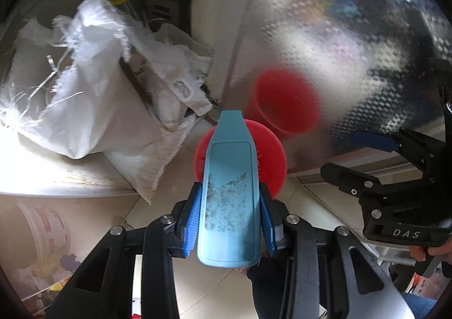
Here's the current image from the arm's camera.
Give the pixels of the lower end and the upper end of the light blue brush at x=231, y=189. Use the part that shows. x=228, y=267 and x=232, y=110
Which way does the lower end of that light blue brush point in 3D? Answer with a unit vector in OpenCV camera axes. (-0.03, 0.91, -0.40)
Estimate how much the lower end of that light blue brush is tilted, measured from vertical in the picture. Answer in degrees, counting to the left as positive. 1
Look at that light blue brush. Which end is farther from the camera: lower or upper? upper
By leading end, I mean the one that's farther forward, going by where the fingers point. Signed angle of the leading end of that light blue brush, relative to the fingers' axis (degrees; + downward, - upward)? -45
